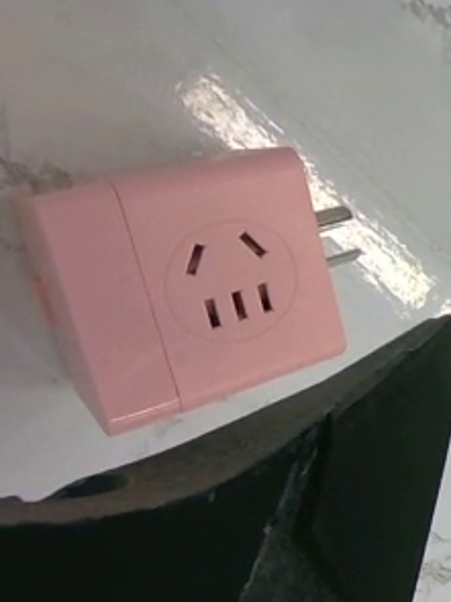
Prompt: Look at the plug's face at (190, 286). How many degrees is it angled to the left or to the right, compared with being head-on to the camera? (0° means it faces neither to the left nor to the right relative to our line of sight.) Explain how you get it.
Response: Normal (right, down, forward): x=0.23, y=0.13, z=-0.96
Result: To the right by 12°

